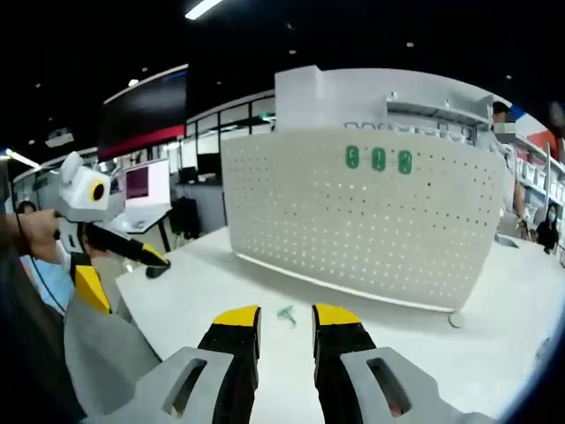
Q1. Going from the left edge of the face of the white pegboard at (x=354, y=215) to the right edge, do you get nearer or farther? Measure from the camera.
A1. Nearer

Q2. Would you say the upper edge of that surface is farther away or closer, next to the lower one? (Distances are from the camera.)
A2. Closer

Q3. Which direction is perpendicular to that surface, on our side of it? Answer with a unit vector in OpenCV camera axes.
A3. x=-0.53, y=0.26, z=-0.81

